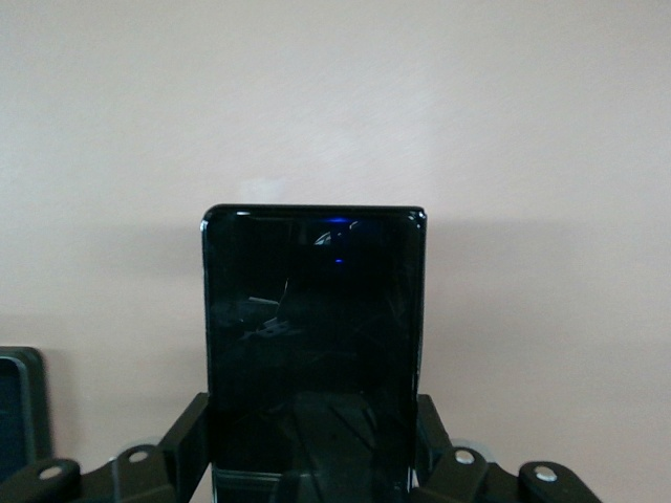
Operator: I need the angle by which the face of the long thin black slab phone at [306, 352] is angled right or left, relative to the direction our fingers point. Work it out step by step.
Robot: Normal (right, down, forward): (-0.02, 0.12, -0.99)
Fingers: (0.01, -0.08, 1.00)
Result: left by 1°
